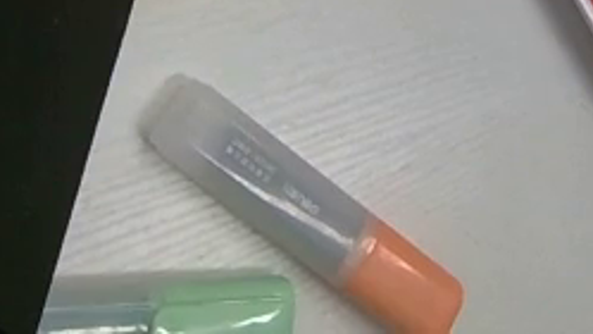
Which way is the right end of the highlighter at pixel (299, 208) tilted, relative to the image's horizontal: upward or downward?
Downward.
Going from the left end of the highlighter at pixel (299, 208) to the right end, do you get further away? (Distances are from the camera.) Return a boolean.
True
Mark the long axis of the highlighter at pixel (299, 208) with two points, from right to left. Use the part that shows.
(452, 323) and (153, 99)
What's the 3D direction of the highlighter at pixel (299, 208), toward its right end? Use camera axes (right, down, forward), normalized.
(0.79, 0.57, 0.21)
